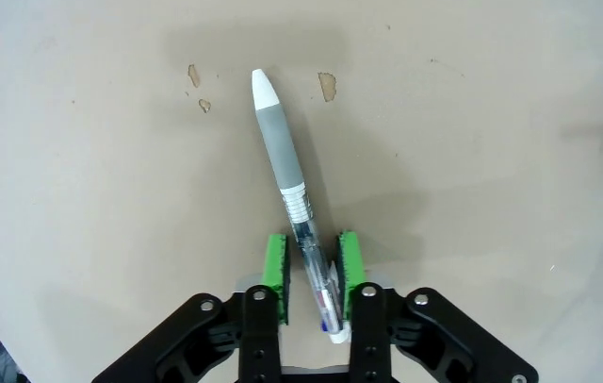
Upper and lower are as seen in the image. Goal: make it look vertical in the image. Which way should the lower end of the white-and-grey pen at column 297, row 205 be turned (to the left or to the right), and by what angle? Turn it to the left by 17 deg
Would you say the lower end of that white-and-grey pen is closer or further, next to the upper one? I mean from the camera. Further
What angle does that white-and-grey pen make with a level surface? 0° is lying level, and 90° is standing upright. 1 deg
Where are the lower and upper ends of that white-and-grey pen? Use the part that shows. column 340, row 341 and column 256, row 69
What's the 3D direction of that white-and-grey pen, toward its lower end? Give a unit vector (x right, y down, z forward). [0.27, 0.92, 0.28]
